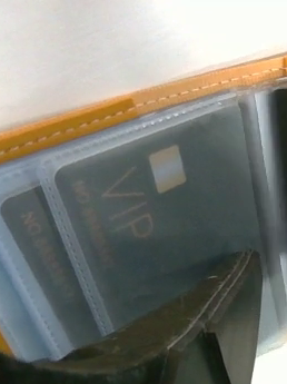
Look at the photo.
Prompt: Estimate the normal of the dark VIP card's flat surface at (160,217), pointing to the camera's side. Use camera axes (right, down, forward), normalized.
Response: (0.34, 0.30, -0.89)

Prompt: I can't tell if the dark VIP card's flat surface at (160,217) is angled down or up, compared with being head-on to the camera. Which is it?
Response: down

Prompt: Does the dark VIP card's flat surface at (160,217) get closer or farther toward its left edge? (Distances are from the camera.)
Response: closer

